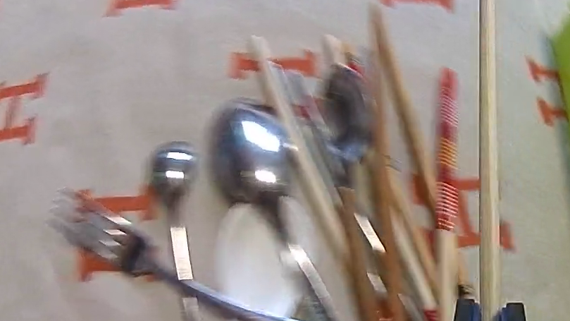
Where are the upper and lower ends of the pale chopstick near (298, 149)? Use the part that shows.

(256, 34) and (349, 261)

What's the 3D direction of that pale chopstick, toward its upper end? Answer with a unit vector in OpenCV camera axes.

[-0.36, -0.85, 0.37]

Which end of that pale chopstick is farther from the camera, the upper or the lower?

upper

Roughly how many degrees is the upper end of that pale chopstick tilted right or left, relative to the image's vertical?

left by 22 degrees

